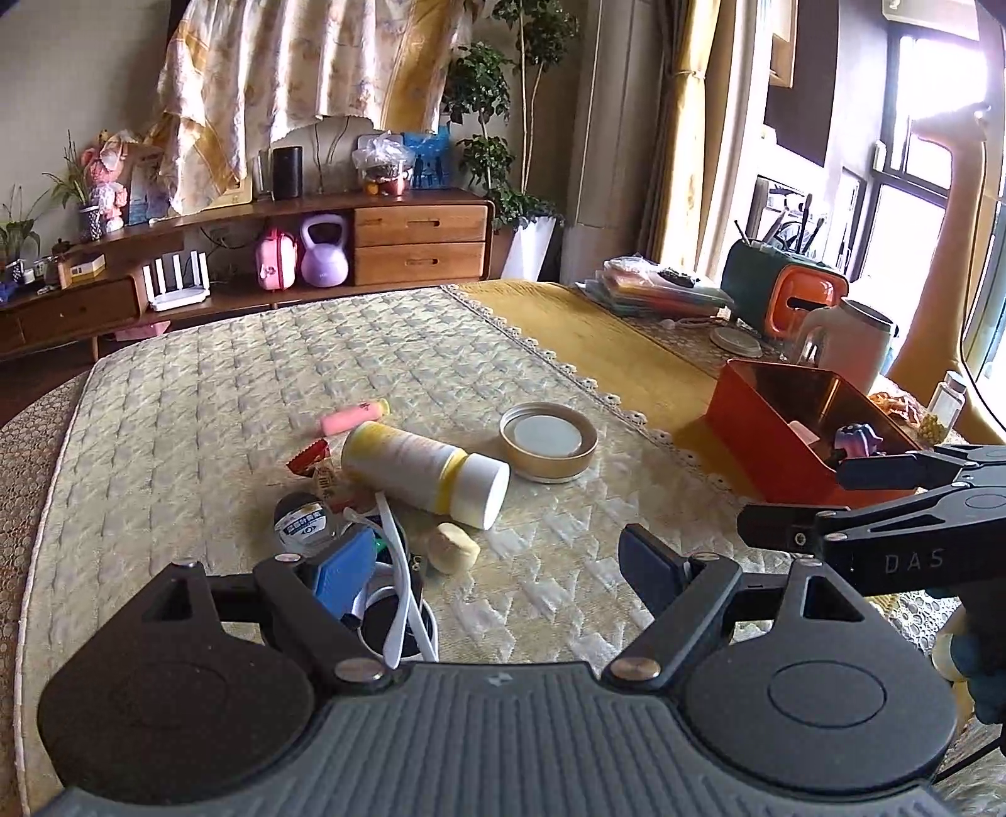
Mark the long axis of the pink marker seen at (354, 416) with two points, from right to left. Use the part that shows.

(388, 404) and (320, 428)

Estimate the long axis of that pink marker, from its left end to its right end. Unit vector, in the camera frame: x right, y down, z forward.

[0.79, -0.30, 0.54]

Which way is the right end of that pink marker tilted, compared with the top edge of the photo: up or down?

Up.

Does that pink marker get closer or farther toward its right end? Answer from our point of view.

Farther.

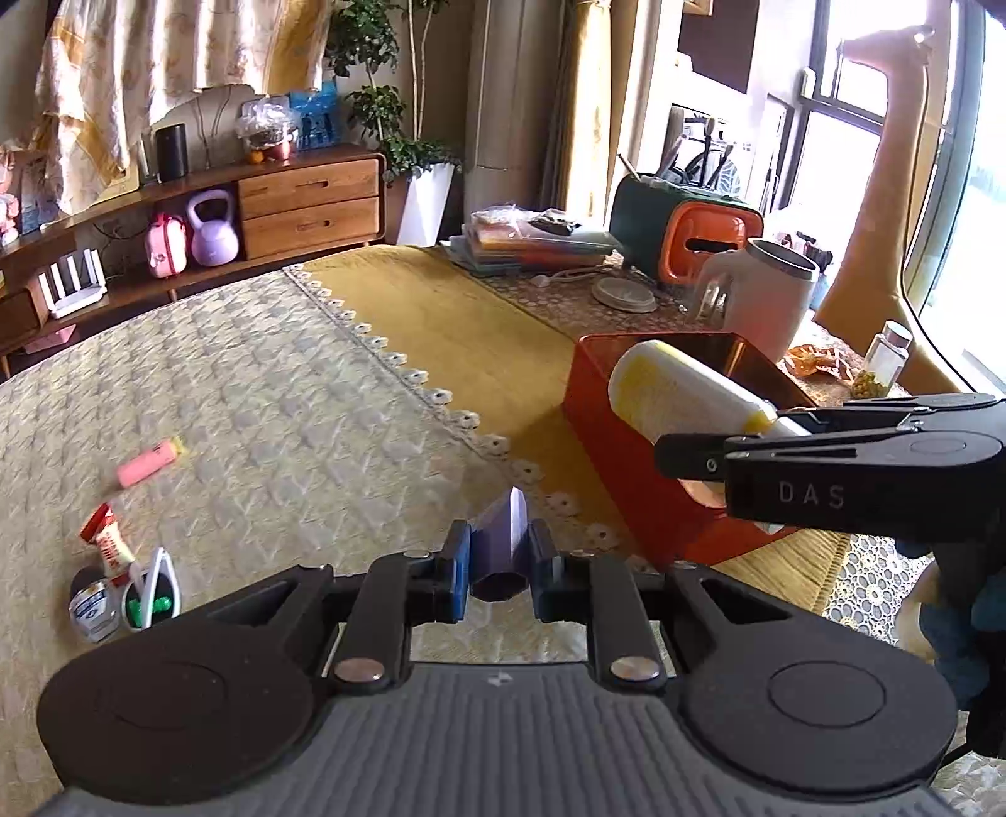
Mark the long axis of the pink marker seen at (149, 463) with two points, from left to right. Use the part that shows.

(116, 483) and (182, 443)

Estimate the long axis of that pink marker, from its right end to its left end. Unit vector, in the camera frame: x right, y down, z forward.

[-0.66, 0.44, -0.61]

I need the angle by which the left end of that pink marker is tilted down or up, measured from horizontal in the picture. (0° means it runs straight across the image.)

Down by 31 deg.

